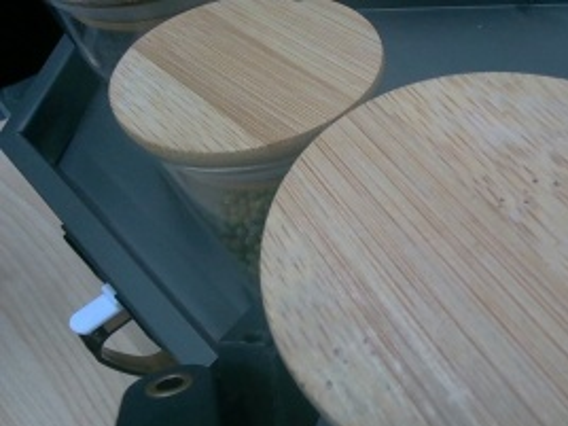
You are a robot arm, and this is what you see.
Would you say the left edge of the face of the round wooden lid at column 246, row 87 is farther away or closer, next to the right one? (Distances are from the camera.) farther away
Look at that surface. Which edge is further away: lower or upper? upper
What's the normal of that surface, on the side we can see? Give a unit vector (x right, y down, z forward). [-0.28, -0.61, -0.74]
